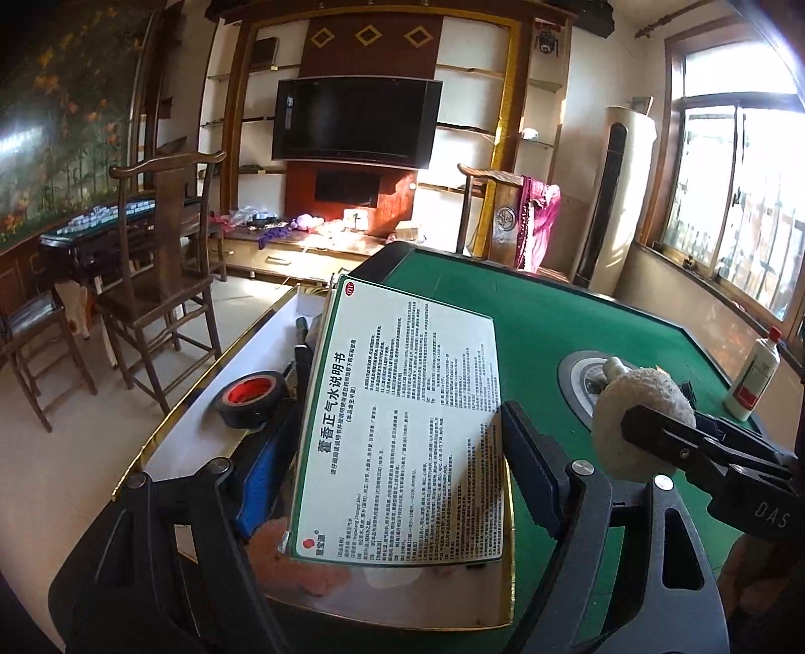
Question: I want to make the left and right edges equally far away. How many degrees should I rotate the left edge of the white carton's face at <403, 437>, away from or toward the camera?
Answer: turn it 22 deg away from the camera

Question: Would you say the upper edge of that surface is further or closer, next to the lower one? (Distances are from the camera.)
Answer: further

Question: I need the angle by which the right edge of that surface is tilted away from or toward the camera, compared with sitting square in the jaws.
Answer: 20 deg away from the camera

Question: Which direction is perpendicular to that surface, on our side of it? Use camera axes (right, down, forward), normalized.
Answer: x=0.36, y=-0.51, z=-0.78

